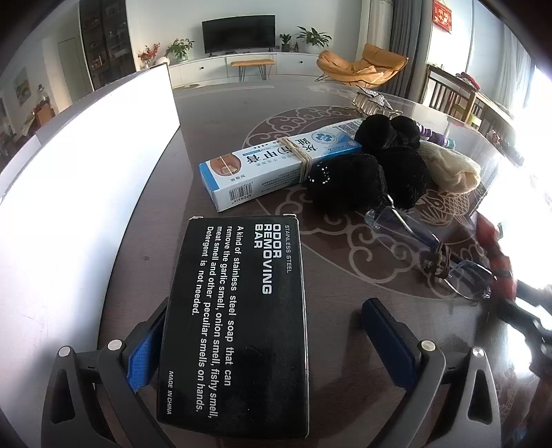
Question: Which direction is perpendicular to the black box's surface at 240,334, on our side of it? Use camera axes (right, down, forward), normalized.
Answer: (0.04, -0.64, -0.76)

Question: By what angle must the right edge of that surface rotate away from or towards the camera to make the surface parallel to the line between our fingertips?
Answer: 0°

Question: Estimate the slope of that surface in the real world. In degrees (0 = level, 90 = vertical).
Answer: 2°

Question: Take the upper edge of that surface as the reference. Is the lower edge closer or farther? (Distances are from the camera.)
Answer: closer

